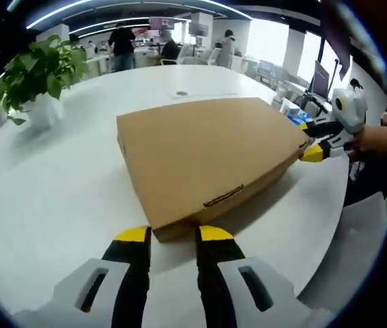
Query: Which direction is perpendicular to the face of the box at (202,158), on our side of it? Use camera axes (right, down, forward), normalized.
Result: [0.15, -0.63, -0.76]
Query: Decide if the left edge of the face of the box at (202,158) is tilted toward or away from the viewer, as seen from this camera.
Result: toward the viewer
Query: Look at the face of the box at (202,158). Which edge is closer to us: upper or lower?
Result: the lower edge
